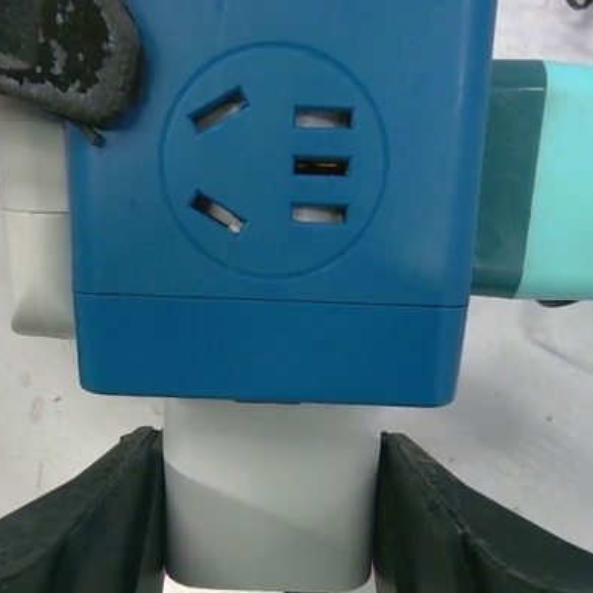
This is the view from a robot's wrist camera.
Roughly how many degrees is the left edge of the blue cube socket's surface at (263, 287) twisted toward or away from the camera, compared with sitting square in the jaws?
2° away.

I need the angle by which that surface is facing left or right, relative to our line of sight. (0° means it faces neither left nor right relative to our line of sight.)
3° left.

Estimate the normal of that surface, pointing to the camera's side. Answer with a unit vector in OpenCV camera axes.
(-0.01, 0.17, -0.99)

